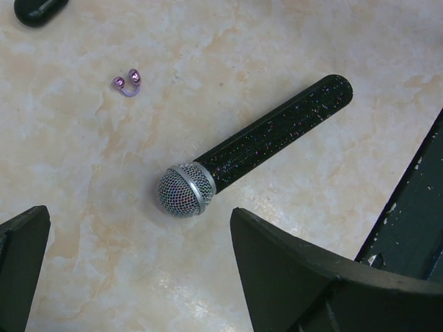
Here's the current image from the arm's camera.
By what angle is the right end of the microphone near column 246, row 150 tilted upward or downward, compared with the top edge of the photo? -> upward by 33°
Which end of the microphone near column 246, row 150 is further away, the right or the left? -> the right end
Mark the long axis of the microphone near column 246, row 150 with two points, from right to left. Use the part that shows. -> column 349, row 83 and column 161, row 205
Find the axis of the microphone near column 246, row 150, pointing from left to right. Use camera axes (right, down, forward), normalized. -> x=0.73, y=-0.49, z=0.48
